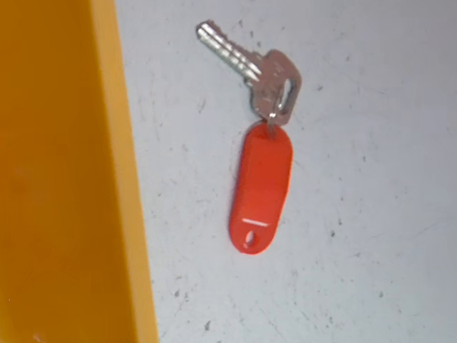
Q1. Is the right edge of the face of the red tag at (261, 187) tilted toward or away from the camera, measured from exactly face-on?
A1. away

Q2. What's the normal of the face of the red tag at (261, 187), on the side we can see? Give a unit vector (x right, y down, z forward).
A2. (0.64, -0.06, -0.76)

